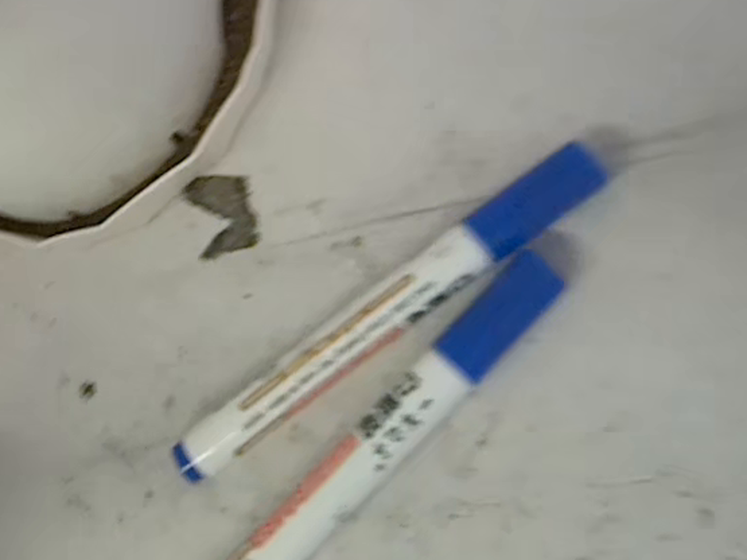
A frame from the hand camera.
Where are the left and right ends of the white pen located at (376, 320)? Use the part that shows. (178, 468) and (595, 155)
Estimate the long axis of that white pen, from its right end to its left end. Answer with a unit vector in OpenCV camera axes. x=-0.79, y=0.61, z=0.05
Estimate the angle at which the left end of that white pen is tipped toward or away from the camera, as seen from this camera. 5 deg away from the camera
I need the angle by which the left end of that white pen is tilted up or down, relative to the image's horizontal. 37 deg down
